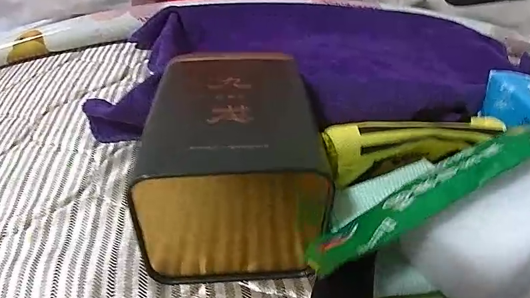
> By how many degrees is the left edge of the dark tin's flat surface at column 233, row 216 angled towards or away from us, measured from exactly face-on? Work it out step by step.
Normal (right, down, forward): [0.10, 0.56, -0.82]
Result: towards by 5 degrees
